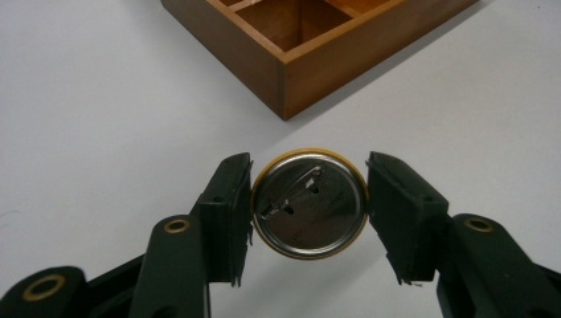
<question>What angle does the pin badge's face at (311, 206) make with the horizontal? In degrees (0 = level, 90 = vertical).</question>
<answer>36°.</answer>
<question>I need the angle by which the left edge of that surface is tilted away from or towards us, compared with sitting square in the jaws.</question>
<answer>0°.</answer>
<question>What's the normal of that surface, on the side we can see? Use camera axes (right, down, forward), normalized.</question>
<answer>[0.00, 0.06, -1.00]</answer>
